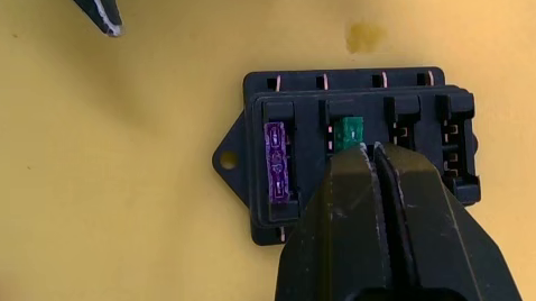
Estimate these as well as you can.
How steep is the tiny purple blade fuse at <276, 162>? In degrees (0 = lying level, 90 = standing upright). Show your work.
Ends: upper <272, 122>; lower <280, 203>
Axis, lower to upper (right, down, forward): x=-0.10, y=-0.99, z=0.00
Up: x=0.09, y=-0.01, z=-1.00
Result: 0°.
